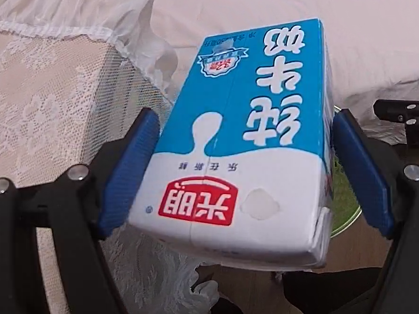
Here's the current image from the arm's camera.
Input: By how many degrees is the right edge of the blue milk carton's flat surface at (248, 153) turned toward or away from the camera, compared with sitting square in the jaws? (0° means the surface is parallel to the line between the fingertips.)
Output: 19° toward.
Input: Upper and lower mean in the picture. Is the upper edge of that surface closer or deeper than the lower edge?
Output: Deeper.
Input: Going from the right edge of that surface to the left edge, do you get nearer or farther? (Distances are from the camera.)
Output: Farther.
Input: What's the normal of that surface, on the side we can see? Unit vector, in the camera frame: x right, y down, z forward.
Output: x=-0.40, y=-0.47, z=-0.79
